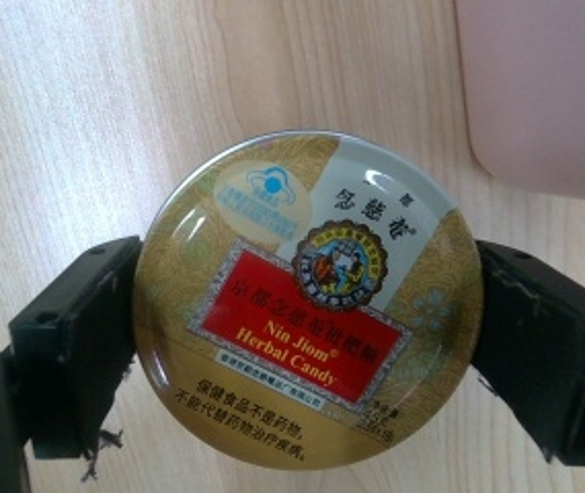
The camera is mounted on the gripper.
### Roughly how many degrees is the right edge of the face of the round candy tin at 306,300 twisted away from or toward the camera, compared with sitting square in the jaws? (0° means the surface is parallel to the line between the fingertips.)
Toward the camera by 1 degree

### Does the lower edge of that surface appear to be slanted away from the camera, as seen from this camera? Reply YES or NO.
YES

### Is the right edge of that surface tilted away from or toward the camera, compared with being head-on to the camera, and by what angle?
Away from the camera by 6 degrees

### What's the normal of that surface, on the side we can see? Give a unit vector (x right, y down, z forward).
[0.07, 0.18, -0.98]

